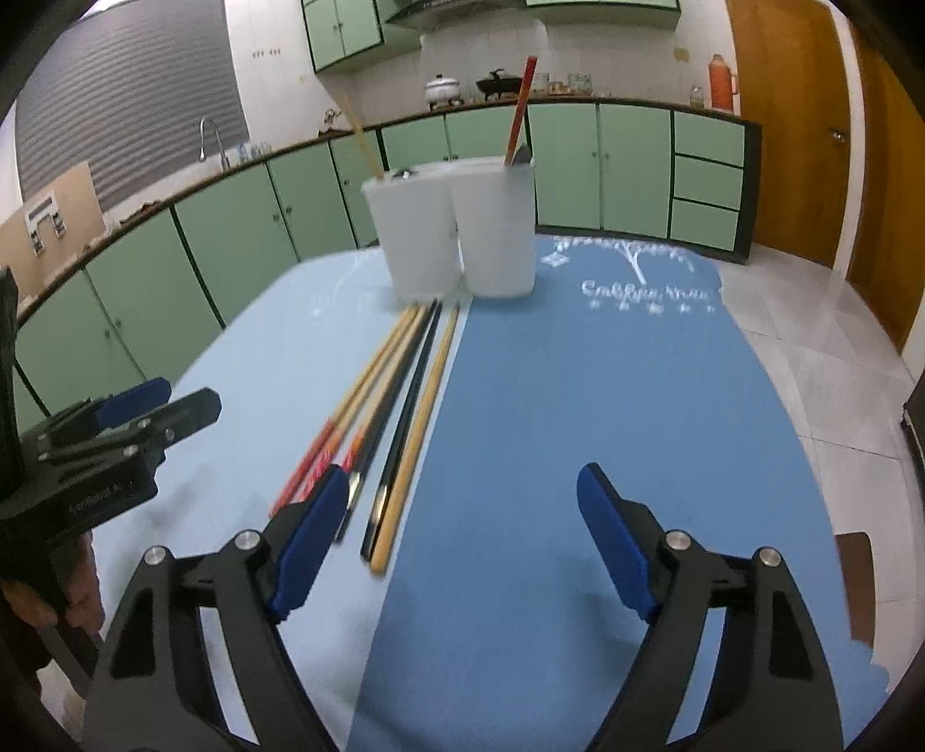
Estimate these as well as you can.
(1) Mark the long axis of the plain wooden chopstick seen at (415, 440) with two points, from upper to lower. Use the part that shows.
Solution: (458, 305) and (376, 574)
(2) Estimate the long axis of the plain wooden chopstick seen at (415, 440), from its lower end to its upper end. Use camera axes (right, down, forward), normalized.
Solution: [0.15, -0.65, 0.74]
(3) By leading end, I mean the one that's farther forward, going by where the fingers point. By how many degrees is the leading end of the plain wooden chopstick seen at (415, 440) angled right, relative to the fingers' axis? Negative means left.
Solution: 10
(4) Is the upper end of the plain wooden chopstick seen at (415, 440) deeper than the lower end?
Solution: yes
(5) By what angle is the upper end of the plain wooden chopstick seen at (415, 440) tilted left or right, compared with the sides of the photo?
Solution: right by 17°
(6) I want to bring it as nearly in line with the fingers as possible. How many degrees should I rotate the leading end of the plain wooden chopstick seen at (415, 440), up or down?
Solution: turn it down by 27°
